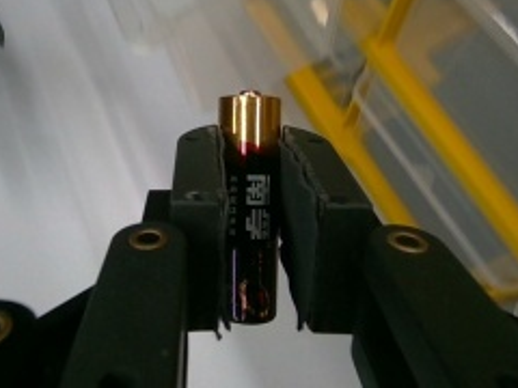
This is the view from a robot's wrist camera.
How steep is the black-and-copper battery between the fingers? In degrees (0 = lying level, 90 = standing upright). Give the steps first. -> Ends: upper <252, 91>; lower <254, 322>
Axis, lower to upper (right, down, forward): (0.00, -1.00, 0.00)
Up: (0.02, -0.28, -0.96)
Result: 16 degrees
